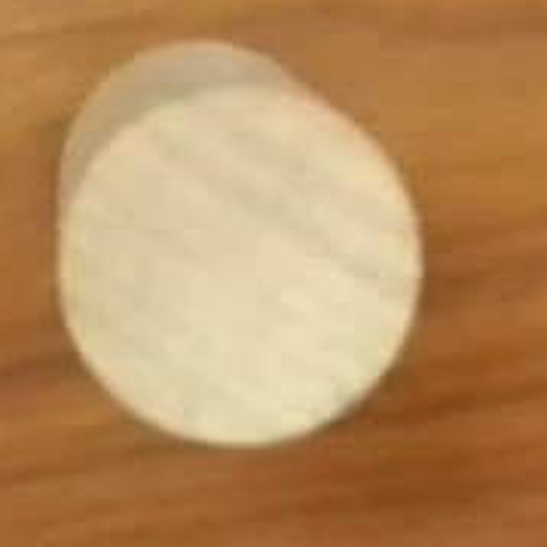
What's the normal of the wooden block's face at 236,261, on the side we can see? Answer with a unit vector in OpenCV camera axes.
[-0.08, 0.09, -0.99]
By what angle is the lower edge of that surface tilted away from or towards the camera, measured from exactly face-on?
5 deg away from the camera
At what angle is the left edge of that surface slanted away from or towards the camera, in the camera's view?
5 deg away from the camera
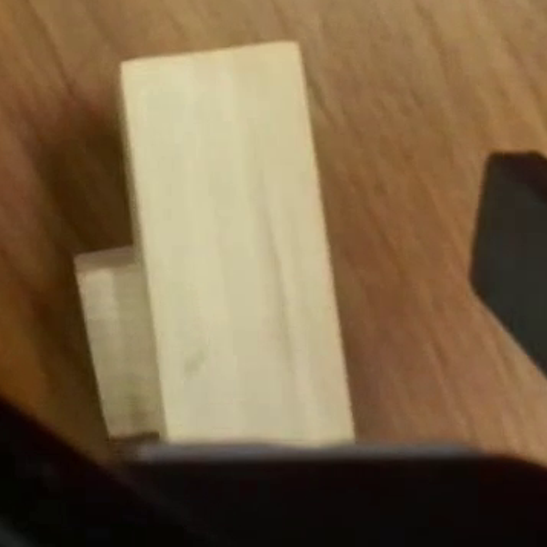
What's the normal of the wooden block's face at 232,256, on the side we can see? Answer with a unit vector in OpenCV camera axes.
[0.21, 0.07, -0.98]
